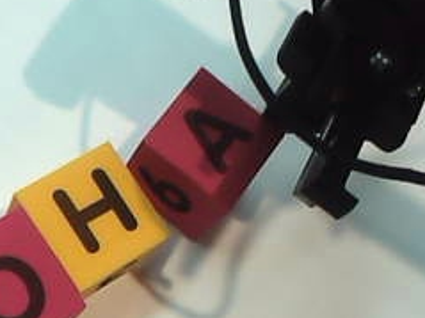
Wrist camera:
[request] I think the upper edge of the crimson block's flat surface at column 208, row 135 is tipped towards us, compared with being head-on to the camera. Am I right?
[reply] No
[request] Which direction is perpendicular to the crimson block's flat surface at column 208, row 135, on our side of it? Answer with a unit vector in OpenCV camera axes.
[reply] (0.34, -0.36, -0.87)
